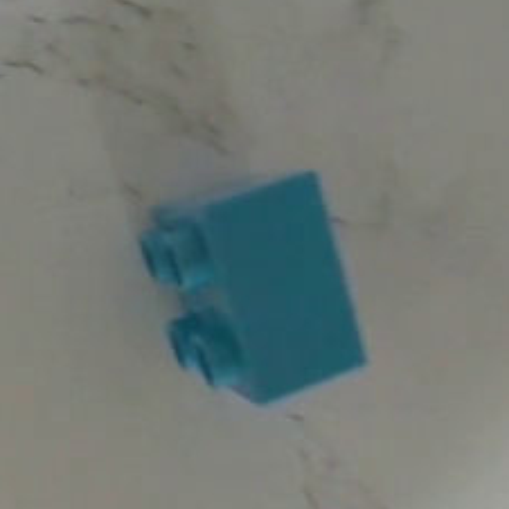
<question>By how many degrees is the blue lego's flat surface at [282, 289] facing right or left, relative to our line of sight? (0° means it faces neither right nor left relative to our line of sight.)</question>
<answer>22 degrees right.</answer>
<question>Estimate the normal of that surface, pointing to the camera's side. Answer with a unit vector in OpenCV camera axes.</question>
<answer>x=0.34, y=0.05, z=-0.94</answer>
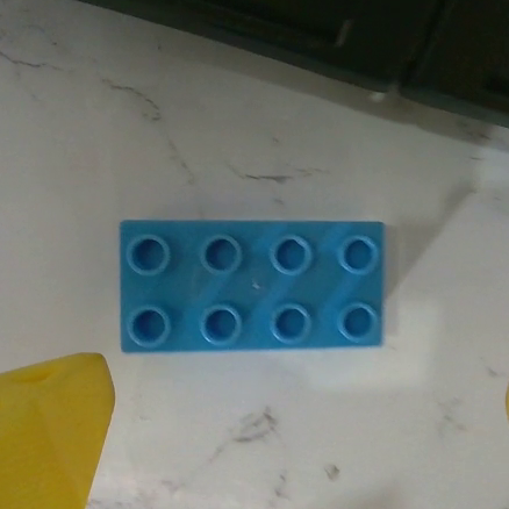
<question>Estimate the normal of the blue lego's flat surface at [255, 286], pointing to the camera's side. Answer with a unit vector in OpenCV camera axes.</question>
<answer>x=0.02, y=0.06, z=-1.00</answer>
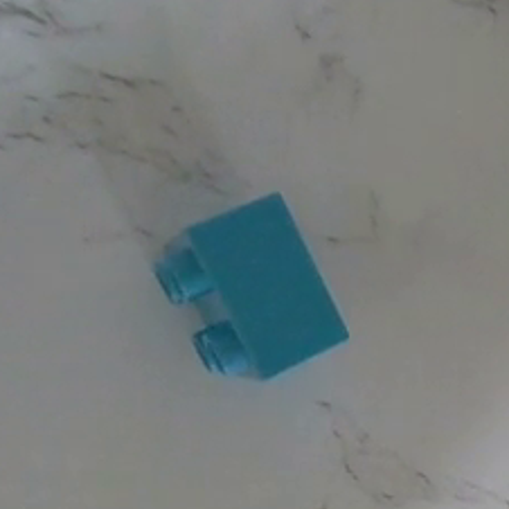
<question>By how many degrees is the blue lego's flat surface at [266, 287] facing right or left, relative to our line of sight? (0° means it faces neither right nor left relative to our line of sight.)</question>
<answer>12 degrees right.</answer>
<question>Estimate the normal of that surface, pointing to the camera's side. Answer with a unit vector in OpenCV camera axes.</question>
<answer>x=0.20, y=-0.09, z=-0.98</answer>
